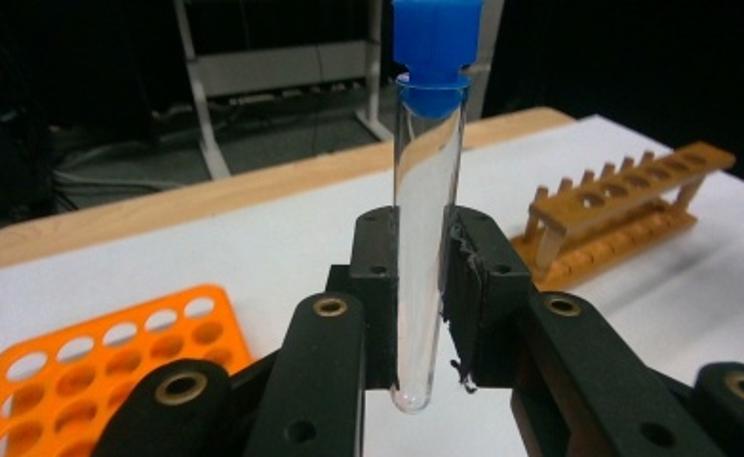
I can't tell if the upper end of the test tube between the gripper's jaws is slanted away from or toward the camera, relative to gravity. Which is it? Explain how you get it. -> Ends: upper [430, 75]; lower [412, 412]
Axis, lower to upper (right, down, forward): [0.00, -0.90, -0.43]
Up: [0.04, -0.78, -0.62]
Result: away from the camera
